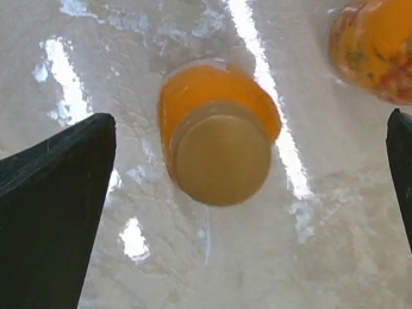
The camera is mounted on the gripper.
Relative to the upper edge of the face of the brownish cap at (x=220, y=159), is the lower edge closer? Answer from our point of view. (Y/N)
N
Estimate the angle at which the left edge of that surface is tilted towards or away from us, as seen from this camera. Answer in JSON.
{"direction": "towards", "degrees": 5}
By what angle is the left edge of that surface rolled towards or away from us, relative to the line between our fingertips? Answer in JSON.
{"direction": "towards", "degrees": 9}
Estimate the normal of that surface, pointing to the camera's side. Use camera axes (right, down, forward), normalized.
x=0.06, y=0.26, z=-0.96
